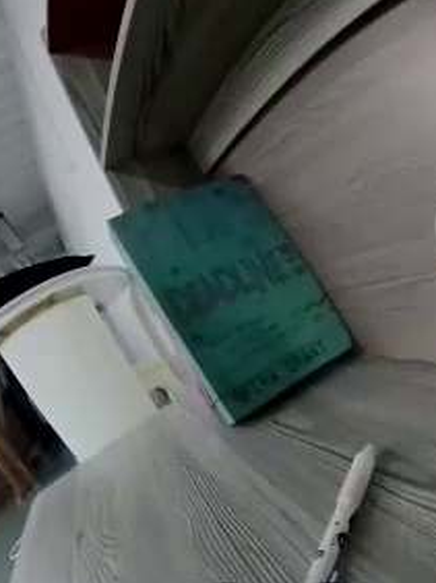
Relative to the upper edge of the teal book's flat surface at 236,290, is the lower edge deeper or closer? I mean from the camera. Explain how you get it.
Normal (right, down, forward): (0.13, -0.45, -0.88)
Result: closer
